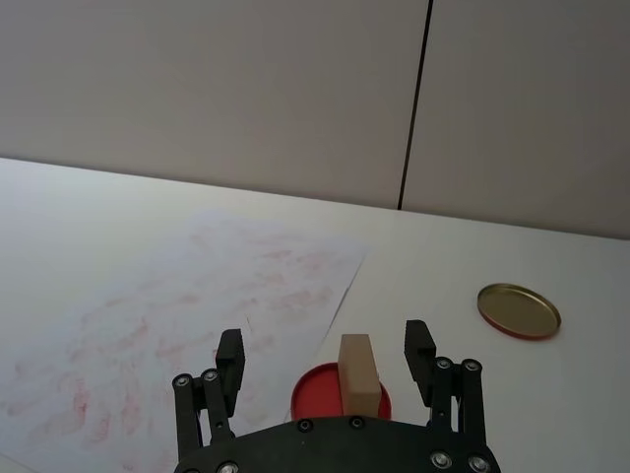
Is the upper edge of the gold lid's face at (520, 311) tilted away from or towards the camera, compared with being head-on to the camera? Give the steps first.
Normal (right, down, forward): x=0.02, y=-0.83, z=-0.56
Result: Away from the camera
